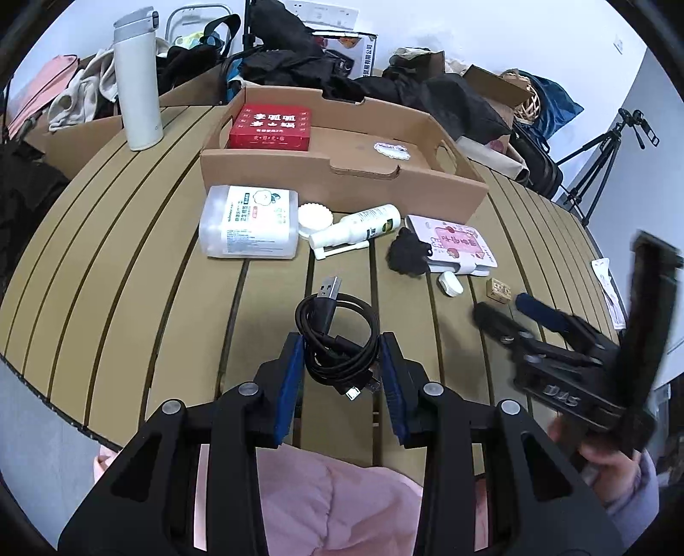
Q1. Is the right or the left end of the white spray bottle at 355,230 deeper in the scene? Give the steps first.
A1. Ends: left 311,250; right 399,211
Axis, right to left (right, down, forward): (-0.87, 0.44, -0.24)
Result: Right

